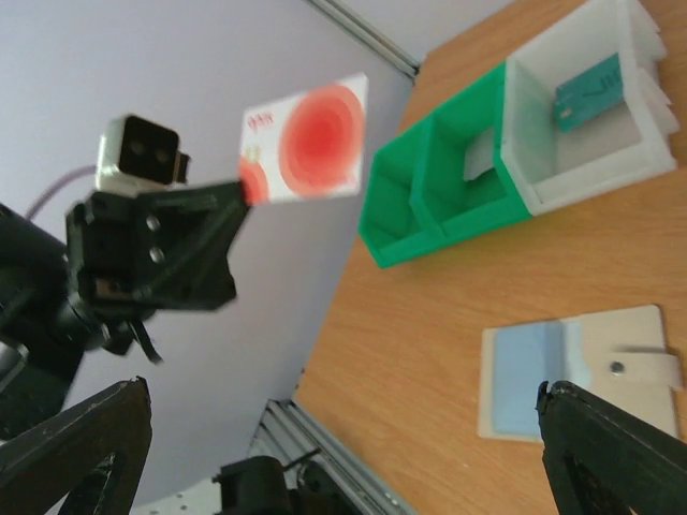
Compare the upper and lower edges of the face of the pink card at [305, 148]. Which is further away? upper
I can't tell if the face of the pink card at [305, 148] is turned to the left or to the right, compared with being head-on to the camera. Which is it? left
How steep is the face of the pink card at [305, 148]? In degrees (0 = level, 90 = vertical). 29 degrees
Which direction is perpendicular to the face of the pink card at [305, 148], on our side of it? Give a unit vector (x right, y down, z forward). x=-0.60, y=-0.11, z=-0.80
